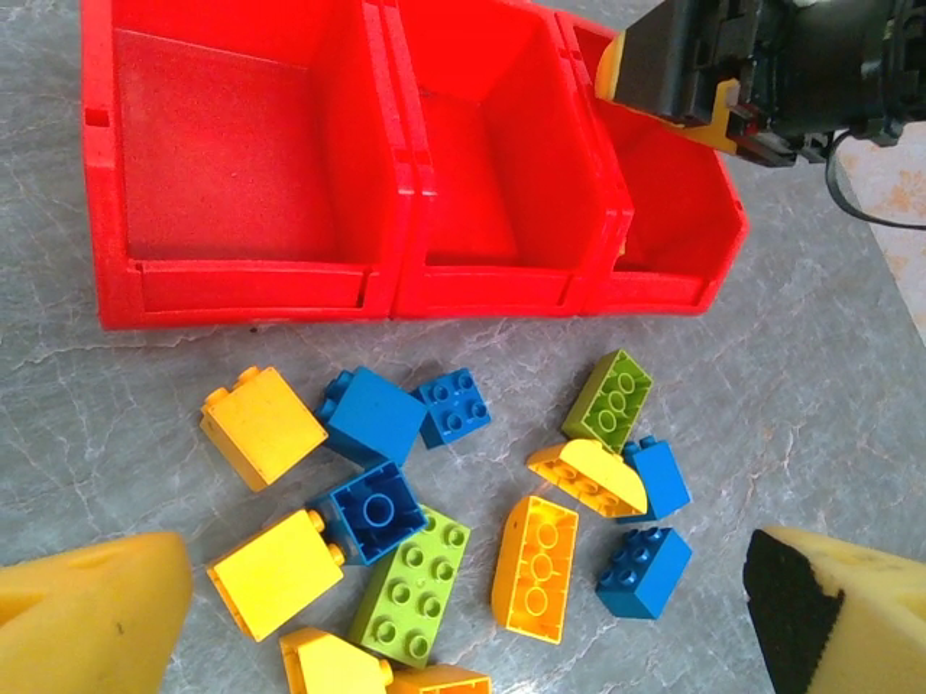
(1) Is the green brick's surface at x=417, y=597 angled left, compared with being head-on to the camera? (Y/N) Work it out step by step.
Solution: Normal (right, down, forward): [0.48, -0.34, -0.81]
Result: N
